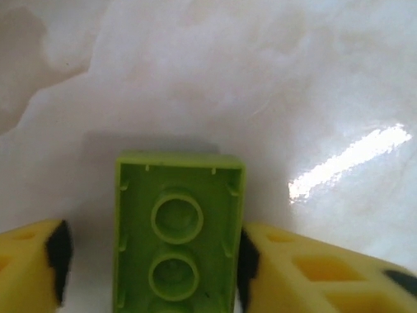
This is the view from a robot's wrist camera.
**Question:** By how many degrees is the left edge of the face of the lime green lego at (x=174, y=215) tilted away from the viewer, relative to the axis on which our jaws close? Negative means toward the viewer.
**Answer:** 4

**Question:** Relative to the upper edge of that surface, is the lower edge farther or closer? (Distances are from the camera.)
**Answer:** farther

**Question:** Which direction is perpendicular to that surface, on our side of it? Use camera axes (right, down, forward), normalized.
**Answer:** [0.10, 0.25, -0.96]

